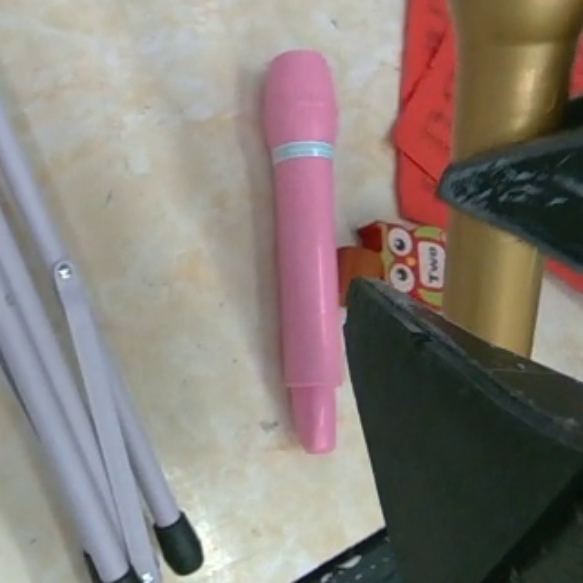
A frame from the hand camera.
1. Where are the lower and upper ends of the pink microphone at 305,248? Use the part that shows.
315,453 and 294,51
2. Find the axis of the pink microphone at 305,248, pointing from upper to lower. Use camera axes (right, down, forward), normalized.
[0.03, 0.99, -0.12]
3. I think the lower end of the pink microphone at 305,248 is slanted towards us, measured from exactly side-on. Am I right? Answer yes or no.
yes
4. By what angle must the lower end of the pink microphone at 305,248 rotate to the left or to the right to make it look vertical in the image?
turn it left by 3°
